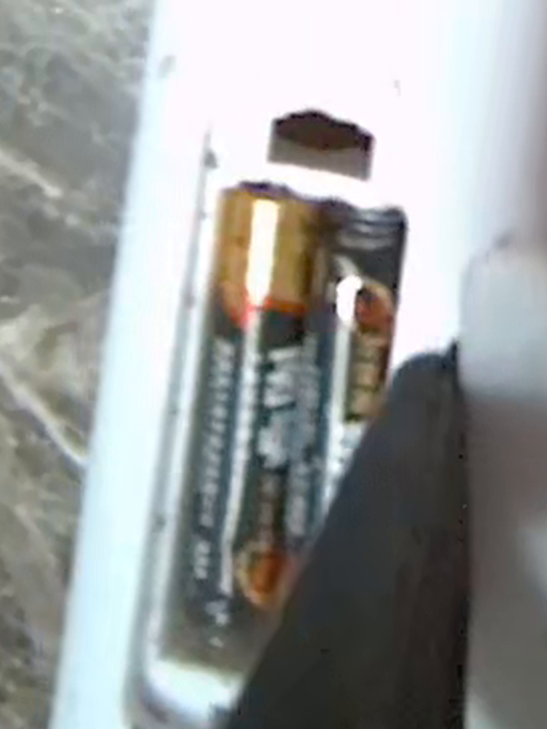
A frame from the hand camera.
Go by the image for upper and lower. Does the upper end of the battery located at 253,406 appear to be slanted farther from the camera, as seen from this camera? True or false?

False

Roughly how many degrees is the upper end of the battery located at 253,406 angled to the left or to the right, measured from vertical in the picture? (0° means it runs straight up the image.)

To the right by 4°

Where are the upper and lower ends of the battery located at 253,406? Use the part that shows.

269,187 and 235,654

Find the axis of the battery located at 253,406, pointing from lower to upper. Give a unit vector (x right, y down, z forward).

[0.02, -0.91, -0.41]

